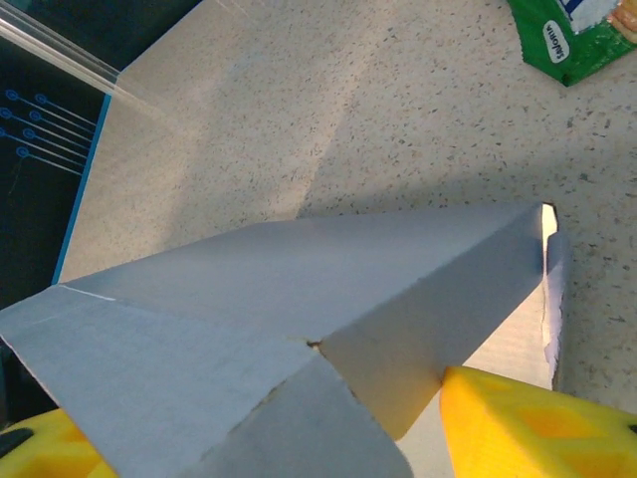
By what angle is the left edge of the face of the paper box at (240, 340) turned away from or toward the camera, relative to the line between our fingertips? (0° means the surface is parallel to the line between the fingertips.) away by 11 degrees
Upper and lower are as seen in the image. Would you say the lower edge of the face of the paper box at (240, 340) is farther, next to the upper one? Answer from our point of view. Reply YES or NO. NO
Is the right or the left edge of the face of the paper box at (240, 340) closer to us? right
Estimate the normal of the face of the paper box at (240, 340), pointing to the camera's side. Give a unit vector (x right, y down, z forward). [-0.20, -0.96, -0.18]
